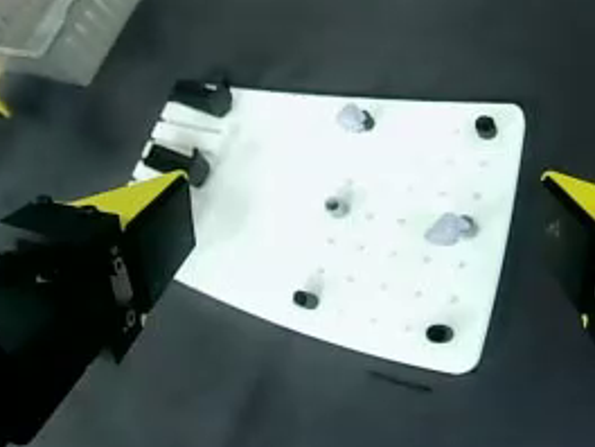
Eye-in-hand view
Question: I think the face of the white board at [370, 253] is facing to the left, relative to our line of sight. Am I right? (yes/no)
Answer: yes

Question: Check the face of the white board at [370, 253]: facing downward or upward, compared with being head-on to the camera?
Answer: upward

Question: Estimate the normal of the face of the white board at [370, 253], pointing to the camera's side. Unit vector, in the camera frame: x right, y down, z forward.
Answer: [-0.49, -0.29, -0.82]

